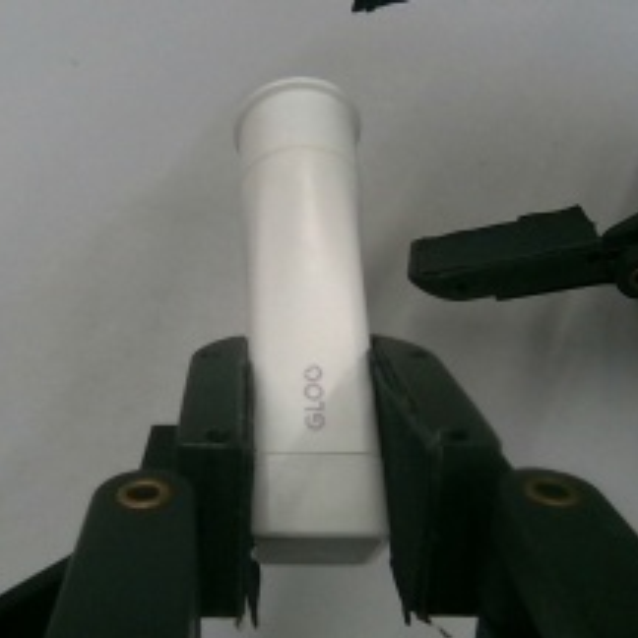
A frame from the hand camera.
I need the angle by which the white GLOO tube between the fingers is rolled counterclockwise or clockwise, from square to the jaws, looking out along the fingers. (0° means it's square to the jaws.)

1° counterclockwise

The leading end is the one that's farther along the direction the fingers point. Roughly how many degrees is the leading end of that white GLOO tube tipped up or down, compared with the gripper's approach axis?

53° up

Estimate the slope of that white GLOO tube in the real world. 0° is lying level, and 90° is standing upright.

11°

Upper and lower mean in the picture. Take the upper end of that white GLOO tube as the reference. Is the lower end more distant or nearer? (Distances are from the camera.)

nearer

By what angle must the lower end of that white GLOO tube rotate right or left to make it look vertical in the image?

turn it 3° left

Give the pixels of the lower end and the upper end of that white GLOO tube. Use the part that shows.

(319, 563) and (293, 80)

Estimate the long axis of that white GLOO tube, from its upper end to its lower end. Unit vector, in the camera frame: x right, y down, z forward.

[0.06, 0.92, -0.39]

